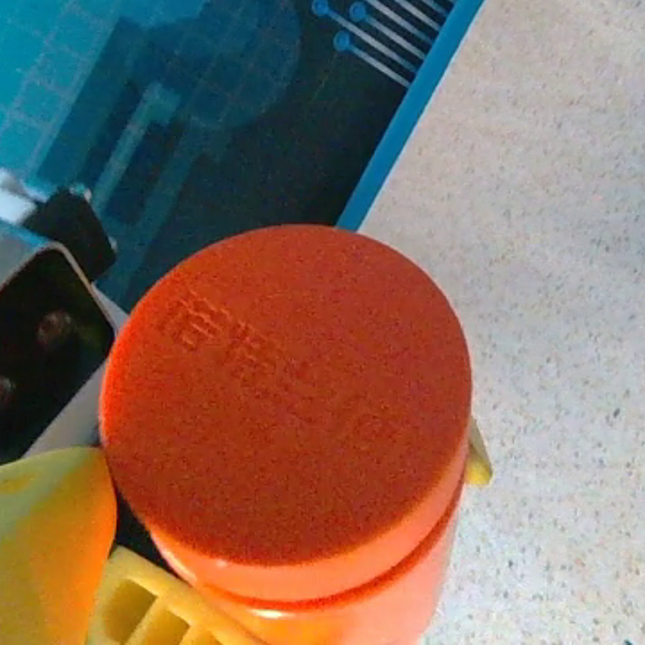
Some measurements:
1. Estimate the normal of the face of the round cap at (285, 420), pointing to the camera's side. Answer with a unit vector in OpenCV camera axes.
[-0.08, -0.49, -0.87]
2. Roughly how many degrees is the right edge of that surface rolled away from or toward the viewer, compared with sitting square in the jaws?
0 deg
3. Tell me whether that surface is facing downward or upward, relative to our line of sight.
Upward
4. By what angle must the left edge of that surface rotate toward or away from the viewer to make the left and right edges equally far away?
Turn it toward the viewer by 8 deg
